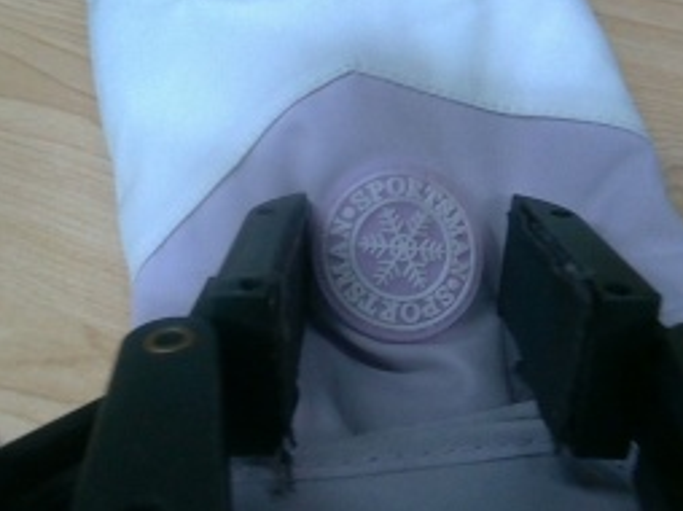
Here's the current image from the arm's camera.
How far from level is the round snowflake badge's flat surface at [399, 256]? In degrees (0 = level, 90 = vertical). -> 20 degrees.
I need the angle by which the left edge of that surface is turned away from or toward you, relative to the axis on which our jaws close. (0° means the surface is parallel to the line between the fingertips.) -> Away by 2 degrees.
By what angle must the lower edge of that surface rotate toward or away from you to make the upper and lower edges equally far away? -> Turn it away from me by 2 degrees.
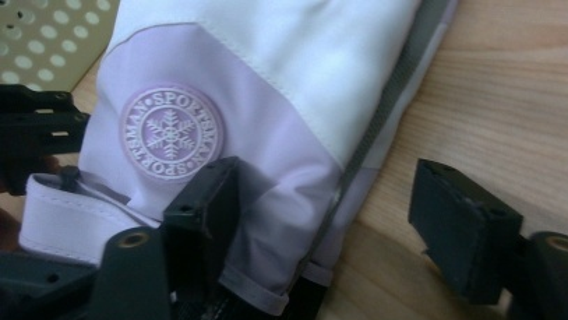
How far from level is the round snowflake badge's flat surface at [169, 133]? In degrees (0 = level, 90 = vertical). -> 43 degrees.
